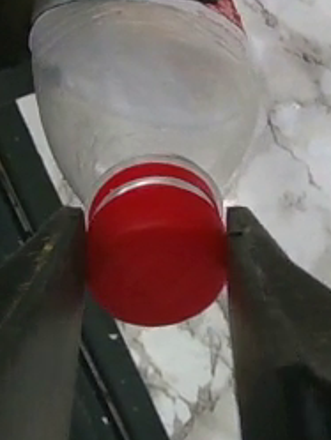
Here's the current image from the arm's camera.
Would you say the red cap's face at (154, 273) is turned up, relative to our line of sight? No.
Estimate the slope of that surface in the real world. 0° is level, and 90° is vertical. 22 deg.
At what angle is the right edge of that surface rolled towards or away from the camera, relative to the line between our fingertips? 3 deg away.
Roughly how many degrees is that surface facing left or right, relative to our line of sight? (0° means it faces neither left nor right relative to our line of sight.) 1 deg right.
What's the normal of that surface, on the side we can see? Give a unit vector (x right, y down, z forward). (0.03, 0.56, -0.83)
